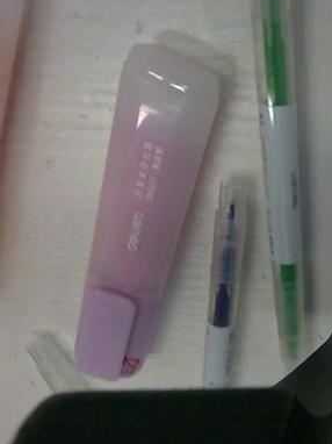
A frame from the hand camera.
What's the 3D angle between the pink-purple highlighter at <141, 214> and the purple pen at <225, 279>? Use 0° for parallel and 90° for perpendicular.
11 degrees
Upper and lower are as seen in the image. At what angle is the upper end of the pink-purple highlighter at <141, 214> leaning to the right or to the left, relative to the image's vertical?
13 degrees right
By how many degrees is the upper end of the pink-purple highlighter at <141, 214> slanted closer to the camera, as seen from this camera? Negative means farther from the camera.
34
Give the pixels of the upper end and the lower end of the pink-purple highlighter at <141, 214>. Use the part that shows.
<180, 52> and <102, 379>
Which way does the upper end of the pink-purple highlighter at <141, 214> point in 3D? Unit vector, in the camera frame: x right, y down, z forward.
x=0.21, y=-0.83, z=-0.51
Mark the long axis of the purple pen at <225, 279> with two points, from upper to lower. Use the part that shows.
<236, 175> and <213, 387>
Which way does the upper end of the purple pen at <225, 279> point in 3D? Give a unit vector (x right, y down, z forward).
x=0.04, y=-0.89, z=-0.46
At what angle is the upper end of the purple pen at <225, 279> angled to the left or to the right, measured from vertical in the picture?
6 degrees right
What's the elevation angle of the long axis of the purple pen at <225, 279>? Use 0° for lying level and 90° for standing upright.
5 degrees
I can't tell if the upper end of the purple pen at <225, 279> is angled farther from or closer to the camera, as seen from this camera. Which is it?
closer
